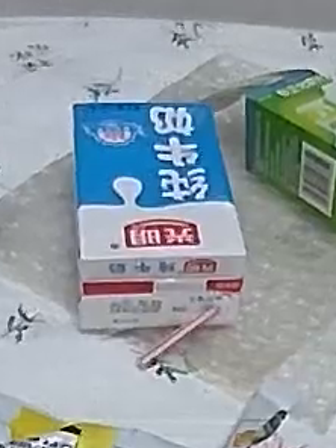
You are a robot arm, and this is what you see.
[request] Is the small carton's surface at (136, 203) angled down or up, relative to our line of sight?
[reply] Up
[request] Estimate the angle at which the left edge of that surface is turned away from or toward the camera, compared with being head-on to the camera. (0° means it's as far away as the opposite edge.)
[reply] Toward by 4 degrees
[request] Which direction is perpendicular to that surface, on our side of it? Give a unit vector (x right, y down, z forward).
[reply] [0.07, -0.76, -0.65]
